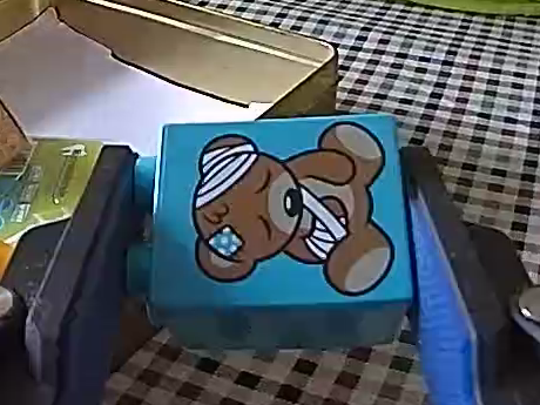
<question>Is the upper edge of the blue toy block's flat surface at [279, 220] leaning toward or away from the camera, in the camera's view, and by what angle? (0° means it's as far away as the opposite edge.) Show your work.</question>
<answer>Normal (right, down, forward): (-0.06, -0.39, -0.92)
Result: 22° away</answer>
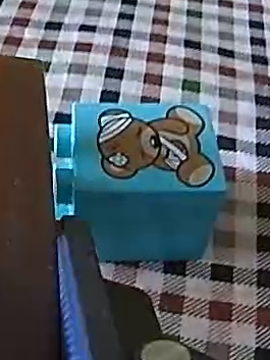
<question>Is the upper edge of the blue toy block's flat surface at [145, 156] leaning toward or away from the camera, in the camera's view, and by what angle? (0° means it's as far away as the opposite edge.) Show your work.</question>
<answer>Normal (right, down, forward): (0.12, -0.63, -0.76)
Result: 42° away</answer>
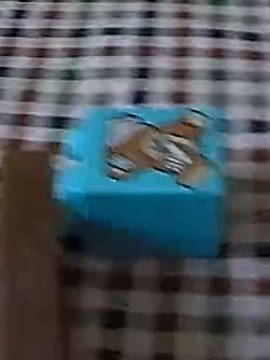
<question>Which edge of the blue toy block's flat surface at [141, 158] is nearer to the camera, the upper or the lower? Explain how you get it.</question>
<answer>Normal (right, down, forward): (-0.02, -0.61, -0.79)
Result: lower</answer>
